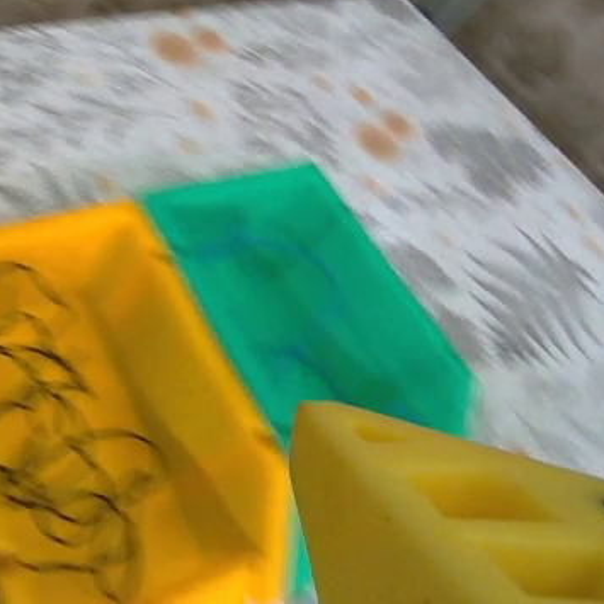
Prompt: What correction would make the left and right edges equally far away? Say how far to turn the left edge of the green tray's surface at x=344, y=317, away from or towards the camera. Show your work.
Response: Normal (right, down, forward): (-0.64, 0.20, -0.74)
Result: Turn it towards the camera by 37 degrees

